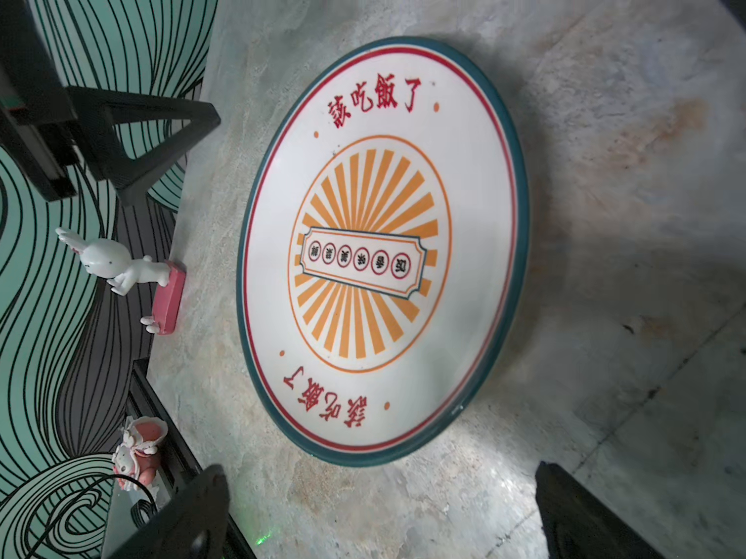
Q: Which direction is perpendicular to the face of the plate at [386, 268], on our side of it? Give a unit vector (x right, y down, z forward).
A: [-0.65, -0.14, -0.75]
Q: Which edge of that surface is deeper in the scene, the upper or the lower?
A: upper
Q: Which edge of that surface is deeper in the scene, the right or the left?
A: left
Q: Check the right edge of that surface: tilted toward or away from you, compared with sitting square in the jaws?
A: toward
